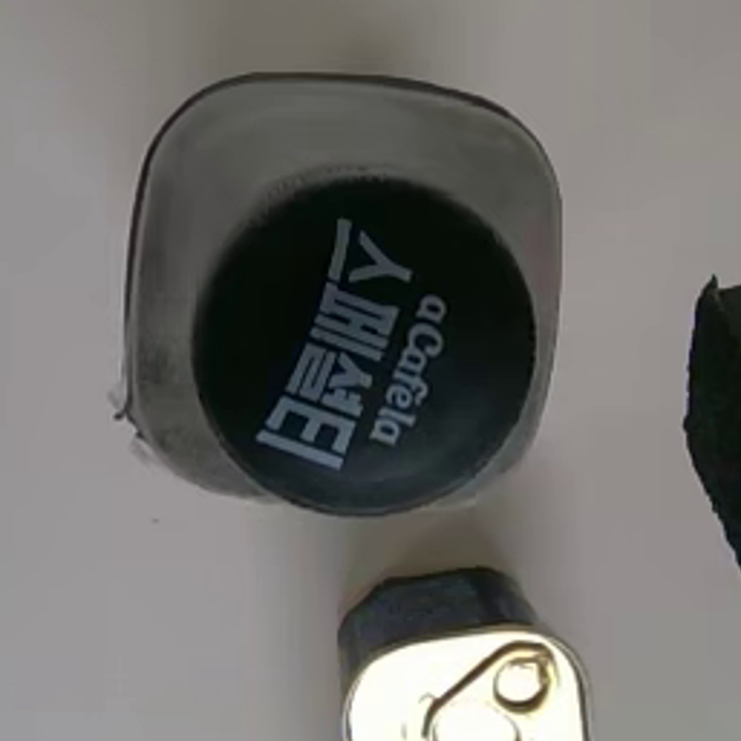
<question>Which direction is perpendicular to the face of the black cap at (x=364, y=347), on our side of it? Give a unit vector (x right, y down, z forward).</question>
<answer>x=0.07, y=0.17, z=-0.98</answer>
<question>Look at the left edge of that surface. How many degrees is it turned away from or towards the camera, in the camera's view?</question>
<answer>4° towards the camera.</answer>
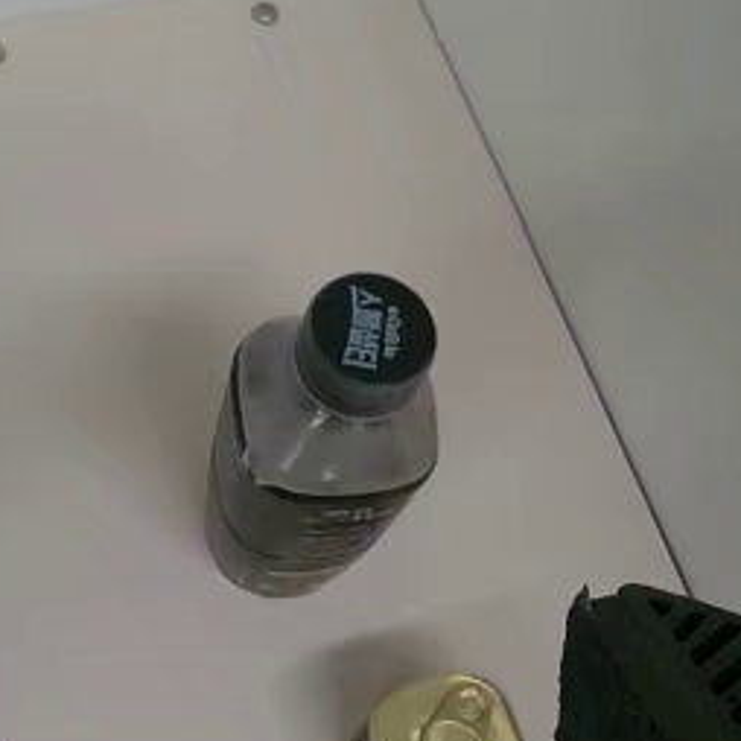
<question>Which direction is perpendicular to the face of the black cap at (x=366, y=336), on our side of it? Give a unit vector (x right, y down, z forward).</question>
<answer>x=0.23, y=-0.49, z=-0.84</answer>
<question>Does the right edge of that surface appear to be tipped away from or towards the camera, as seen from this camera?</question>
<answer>Away from the camera.</answer>
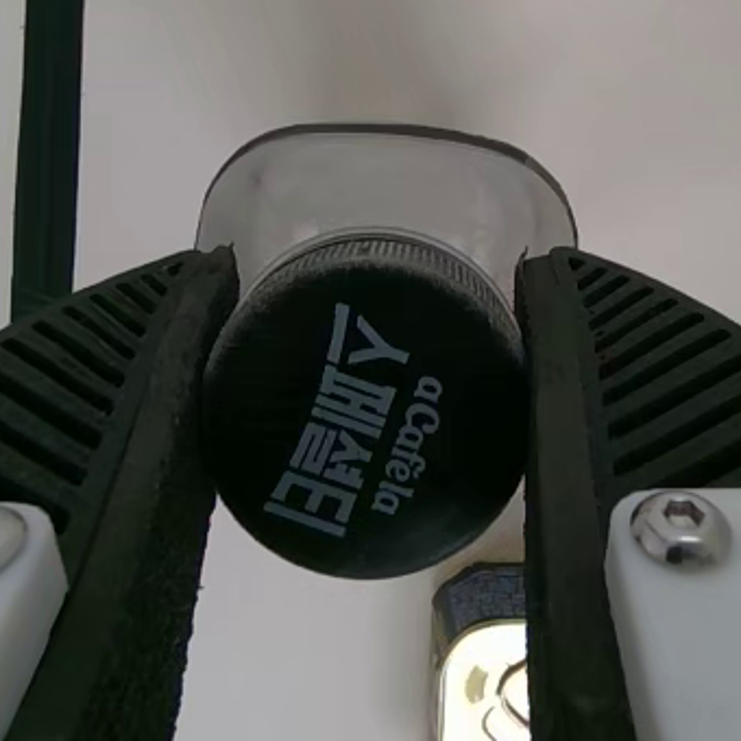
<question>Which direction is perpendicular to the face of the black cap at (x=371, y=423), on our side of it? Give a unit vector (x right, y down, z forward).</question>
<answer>x=-0.06, y=0.32, z=-0.95</answer>
